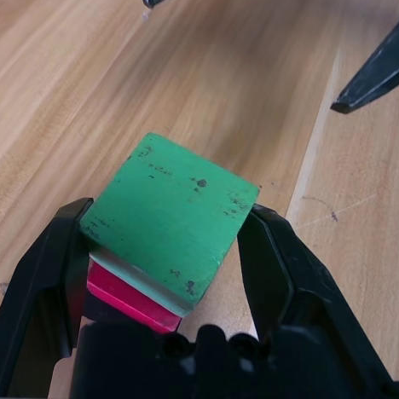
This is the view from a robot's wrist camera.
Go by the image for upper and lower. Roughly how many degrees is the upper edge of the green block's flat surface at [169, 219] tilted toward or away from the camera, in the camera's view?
away by 25 degrees

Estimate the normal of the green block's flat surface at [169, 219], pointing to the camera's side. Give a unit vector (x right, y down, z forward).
(0.17, -0.47, -0.87)

